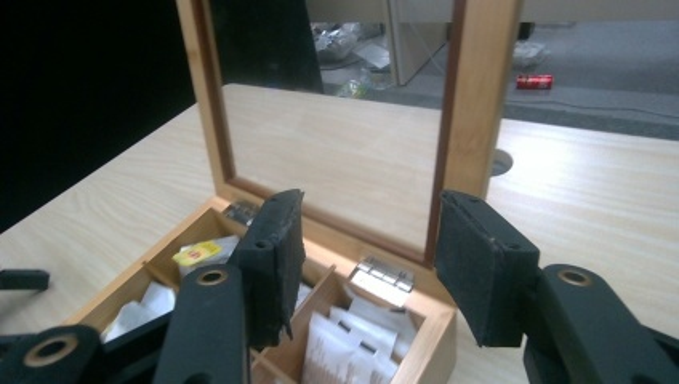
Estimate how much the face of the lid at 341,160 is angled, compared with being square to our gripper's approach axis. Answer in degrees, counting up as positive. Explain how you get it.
Normal (right, down, forward): [-0.63, 0.33, -0.71]
Fingers: [-0.01, -0.31, 0.95]
Result: -8
